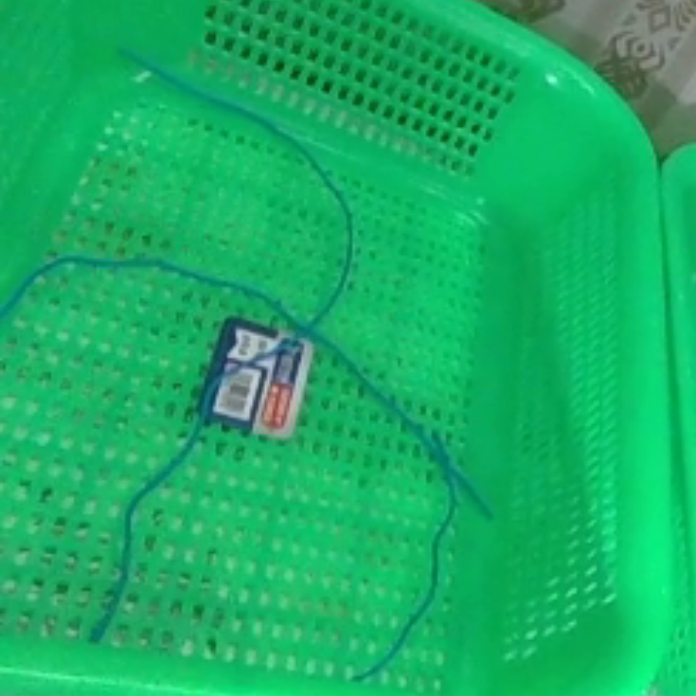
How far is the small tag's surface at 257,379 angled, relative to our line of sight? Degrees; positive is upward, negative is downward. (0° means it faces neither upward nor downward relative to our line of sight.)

36

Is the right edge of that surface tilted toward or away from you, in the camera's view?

away from me

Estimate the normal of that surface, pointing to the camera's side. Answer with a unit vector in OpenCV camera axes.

[0.32, -0.59, -0.74]

